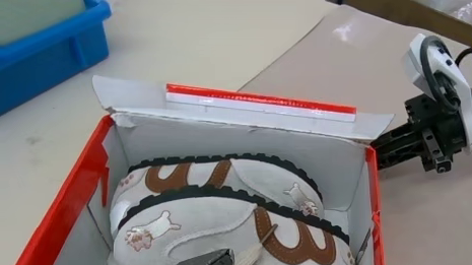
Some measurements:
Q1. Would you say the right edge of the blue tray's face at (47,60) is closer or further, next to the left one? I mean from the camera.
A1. Further

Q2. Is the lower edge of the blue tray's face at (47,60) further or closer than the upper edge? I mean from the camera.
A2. Further

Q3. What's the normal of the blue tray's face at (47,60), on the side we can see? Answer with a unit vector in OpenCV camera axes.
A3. [0.83, 0.41, -0.38]

